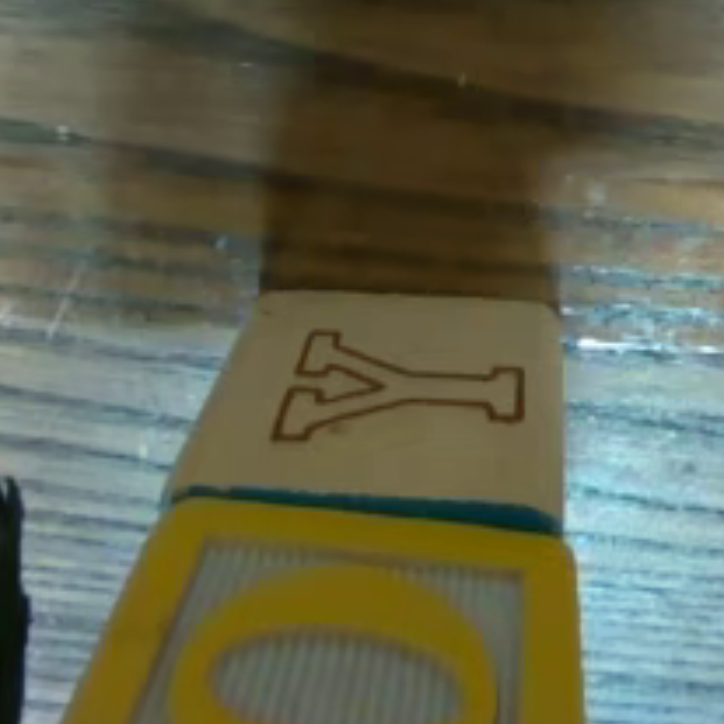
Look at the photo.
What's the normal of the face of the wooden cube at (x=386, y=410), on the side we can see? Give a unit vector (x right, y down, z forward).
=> [-0.02, -0.85, -0.53]
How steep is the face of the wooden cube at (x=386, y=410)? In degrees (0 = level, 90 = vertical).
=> 90 degrees
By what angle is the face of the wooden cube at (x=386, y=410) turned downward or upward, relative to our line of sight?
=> Up by 56 degrees
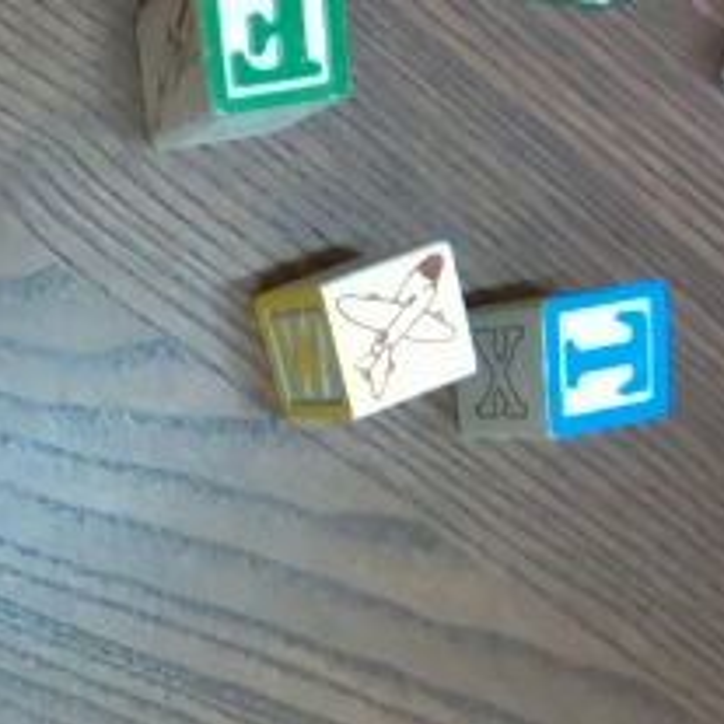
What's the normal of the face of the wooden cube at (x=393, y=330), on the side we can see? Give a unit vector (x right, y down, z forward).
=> [0.53, -0.04, -0.84]
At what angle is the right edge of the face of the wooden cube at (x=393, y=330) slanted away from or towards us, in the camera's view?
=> Away by 34 degrees
